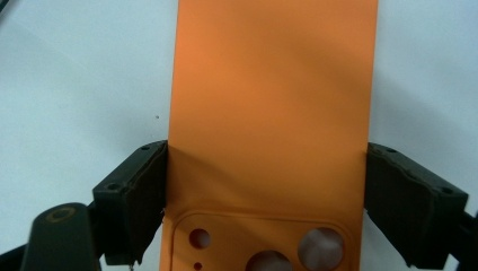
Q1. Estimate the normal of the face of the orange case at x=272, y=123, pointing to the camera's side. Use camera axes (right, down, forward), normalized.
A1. (0.02, 0.01, -1.00)

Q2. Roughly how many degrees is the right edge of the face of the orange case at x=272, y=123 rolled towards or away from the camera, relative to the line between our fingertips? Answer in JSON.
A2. {"direction": "away", "degrees": 1}

